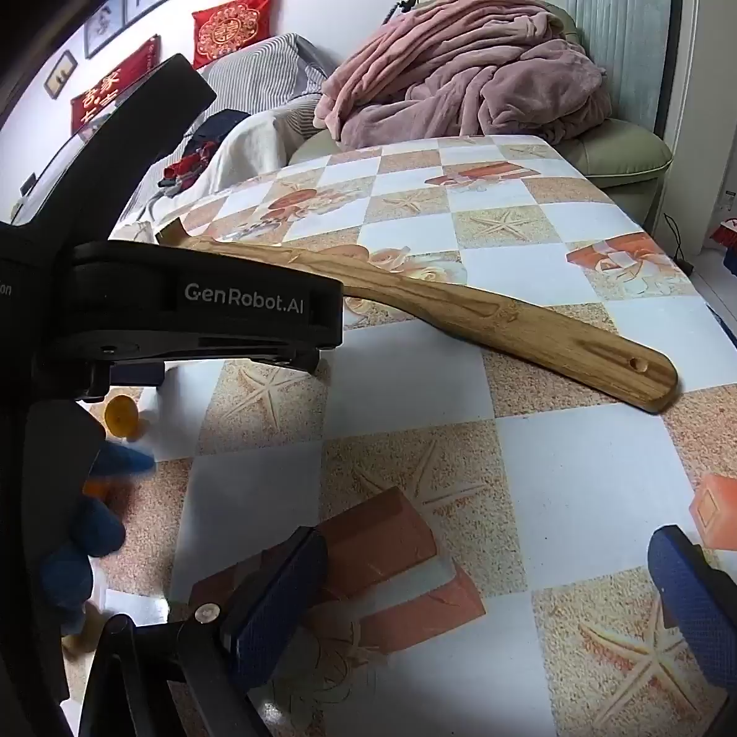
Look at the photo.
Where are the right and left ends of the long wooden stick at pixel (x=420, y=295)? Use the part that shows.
(x=676, y=392) and (x=158, y=235)
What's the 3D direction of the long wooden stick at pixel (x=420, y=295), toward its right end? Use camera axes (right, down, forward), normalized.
[0.73, 0.34, -0.59]
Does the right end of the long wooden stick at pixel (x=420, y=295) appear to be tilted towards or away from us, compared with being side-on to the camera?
towards
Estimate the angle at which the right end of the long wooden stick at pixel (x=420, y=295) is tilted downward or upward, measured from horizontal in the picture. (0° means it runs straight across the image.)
down by 17°
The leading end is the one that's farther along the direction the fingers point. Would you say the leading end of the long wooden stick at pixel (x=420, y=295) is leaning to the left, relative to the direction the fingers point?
yes
